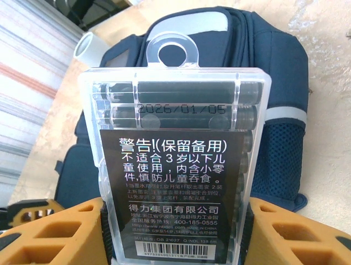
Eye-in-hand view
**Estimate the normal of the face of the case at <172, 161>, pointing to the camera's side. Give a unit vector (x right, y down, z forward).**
x=-0.08, y=0.38, z=-0.92

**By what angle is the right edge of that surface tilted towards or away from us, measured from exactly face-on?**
6 degrees towards us

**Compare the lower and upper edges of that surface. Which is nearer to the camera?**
the upper edge

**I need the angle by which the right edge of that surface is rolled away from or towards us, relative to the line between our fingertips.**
4 degrees towards us

